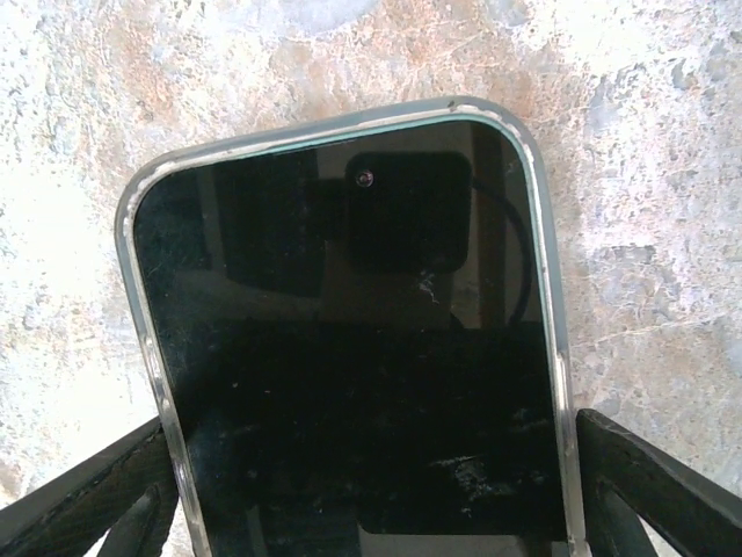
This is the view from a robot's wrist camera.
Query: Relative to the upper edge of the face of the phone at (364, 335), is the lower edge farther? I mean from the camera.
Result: yes
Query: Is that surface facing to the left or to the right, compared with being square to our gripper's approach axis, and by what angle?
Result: 0 degrees
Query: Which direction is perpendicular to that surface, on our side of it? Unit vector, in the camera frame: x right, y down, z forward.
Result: (0.00, 0.15, -0.99)
